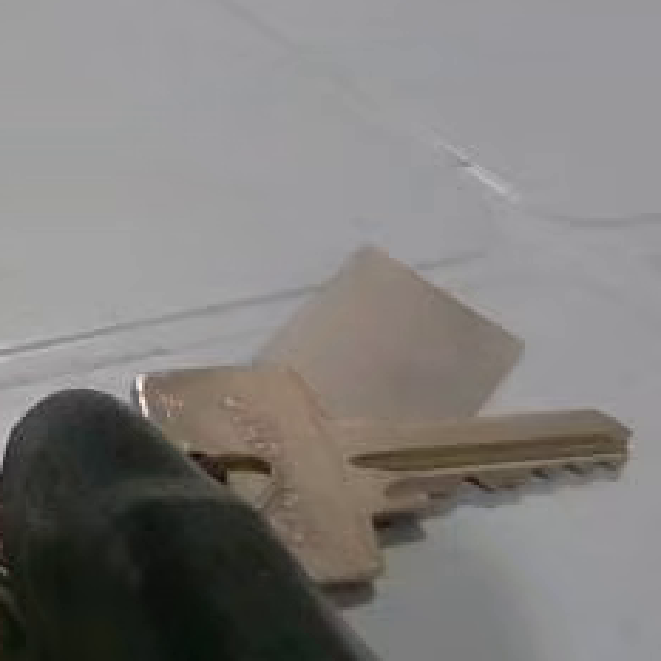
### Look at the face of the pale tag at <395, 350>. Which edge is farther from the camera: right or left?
Right

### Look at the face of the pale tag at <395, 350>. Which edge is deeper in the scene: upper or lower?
Upper

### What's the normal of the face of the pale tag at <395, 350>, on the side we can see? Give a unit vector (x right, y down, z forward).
(0.30, -0.69, -0.66)

